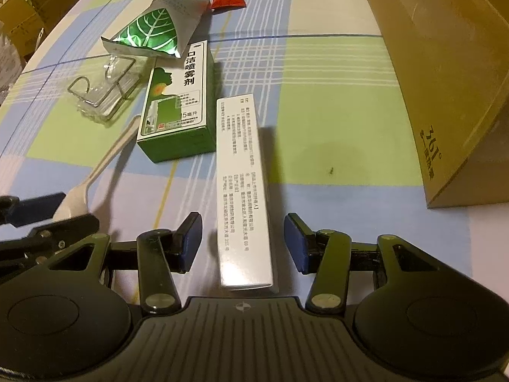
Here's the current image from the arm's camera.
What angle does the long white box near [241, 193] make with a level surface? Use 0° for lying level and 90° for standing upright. 2°
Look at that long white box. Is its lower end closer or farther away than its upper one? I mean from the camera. closer
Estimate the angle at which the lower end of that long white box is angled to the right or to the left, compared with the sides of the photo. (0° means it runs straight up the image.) right by 5°
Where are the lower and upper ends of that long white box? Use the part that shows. [250, 290] and [232, 95]
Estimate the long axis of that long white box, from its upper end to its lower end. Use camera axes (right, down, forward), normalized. [0.10, 0.89, -0.45]
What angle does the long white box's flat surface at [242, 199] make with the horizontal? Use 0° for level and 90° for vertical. 2°
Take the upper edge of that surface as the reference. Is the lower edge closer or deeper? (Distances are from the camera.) closer
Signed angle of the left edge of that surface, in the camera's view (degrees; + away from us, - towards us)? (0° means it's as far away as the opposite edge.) 12
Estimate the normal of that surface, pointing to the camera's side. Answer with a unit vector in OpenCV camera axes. [-0.16, -0.43, -0.89]
